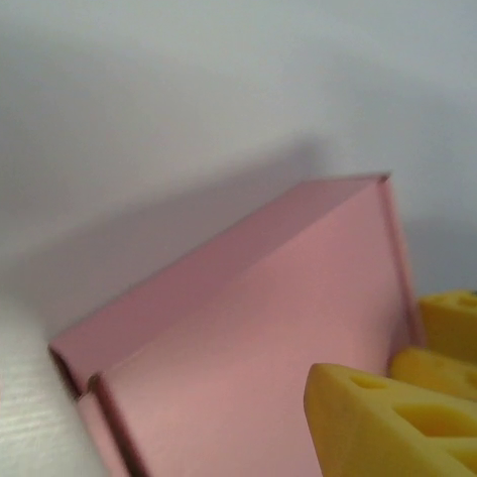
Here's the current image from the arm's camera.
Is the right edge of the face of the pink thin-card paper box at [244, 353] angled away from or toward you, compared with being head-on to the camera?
away
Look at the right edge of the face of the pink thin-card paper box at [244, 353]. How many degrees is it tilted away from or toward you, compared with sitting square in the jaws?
30° away
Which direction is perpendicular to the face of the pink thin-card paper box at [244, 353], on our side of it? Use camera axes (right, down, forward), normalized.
(0.66, 0.06, -0.75)
